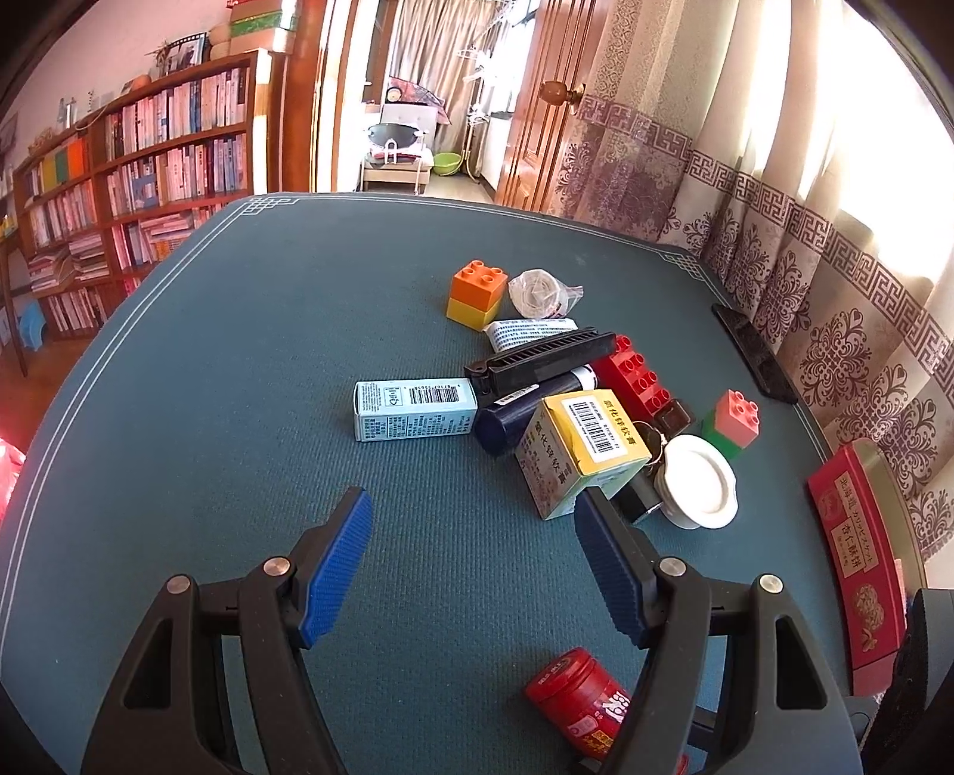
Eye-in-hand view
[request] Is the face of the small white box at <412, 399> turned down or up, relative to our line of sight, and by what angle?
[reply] up by 40 degrees
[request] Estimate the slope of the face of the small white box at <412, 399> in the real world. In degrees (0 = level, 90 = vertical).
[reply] 1 degree
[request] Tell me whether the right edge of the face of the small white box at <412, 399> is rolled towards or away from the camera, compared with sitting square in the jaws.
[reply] away from the camera
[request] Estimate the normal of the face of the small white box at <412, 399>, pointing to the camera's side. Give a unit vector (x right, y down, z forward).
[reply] (0.19, -0.66, -0.72)
